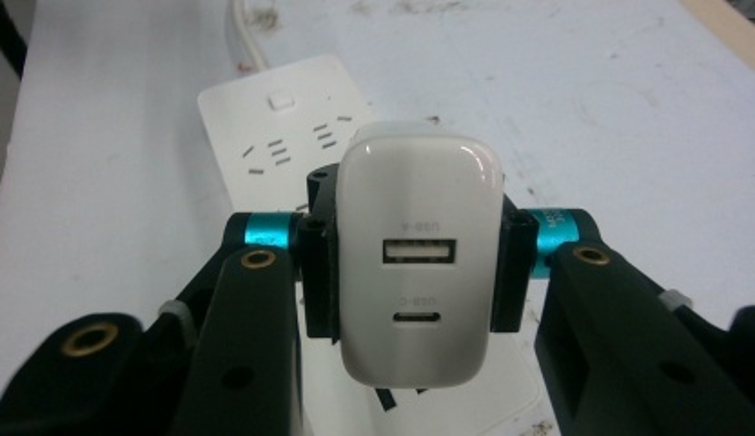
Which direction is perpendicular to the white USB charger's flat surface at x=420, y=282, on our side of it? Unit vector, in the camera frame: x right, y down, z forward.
x=0.00, y=0.24, z=-0.97
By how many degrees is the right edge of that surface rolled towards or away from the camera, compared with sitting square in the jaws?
Towards by 2°.
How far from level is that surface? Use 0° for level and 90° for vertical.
43°.
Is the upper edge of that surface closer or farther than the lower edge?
Closer.
